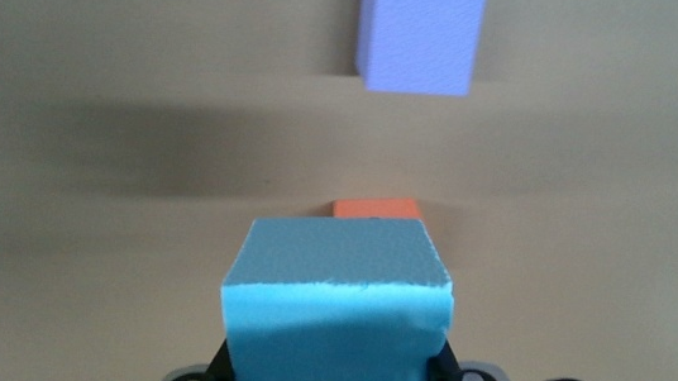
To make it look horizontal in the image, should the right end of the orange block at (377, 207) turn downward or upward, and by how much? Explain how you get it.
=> Ends: right (422, 208); left (333, 207)
Result: turn it up by 1°
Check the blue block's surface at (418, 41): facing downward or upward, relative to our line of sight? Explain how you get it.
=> Normal (right, down, forward): (0.05, 0.50, -0.87)
Result: down
